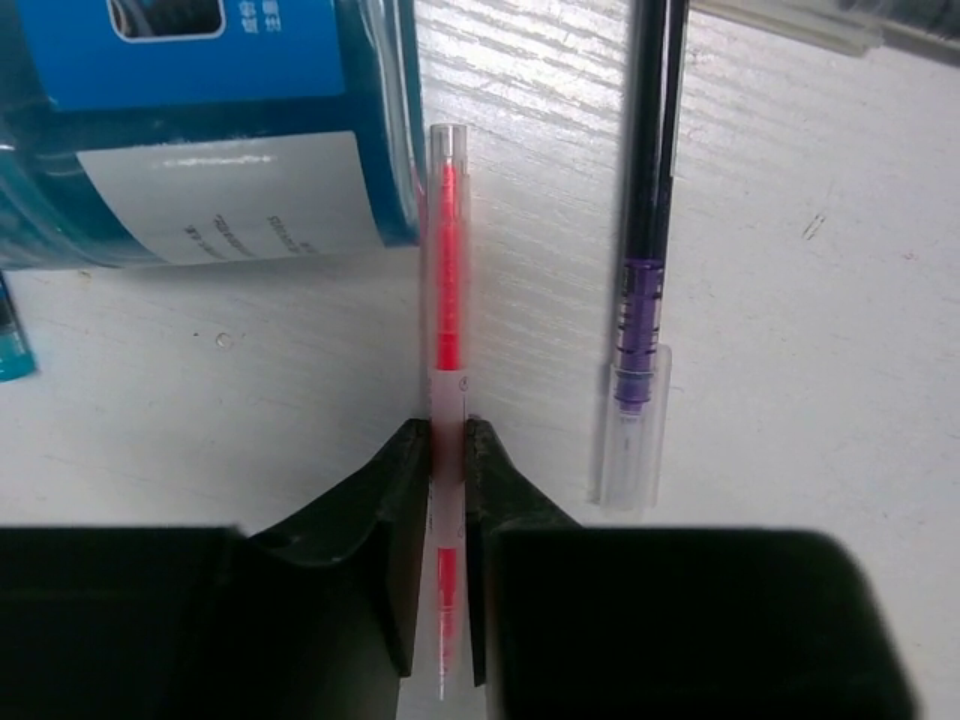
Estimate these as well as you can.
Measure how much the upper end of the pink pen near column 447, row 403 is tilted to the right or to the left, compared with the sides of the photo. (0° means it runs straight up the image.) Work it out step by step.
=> Ends: upper column 447, row 125; lower column 448, row 698
Result: 0 degrees
